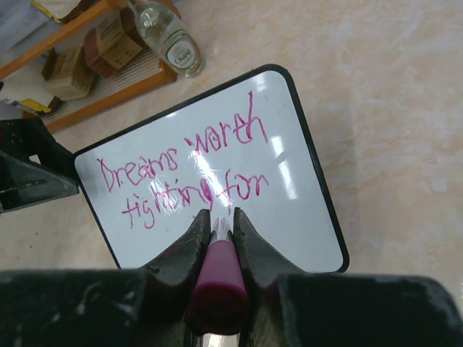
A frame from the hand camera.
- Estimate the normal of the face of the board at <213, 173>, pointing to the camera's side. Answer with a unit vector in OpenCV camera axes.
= (-0.32, 0.24, -0.92)
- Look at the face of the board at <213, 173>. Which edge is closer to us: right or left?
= right
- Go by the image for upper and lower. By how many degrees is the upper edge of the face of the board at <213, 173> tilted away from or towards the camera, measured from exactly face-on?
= towards by 15°
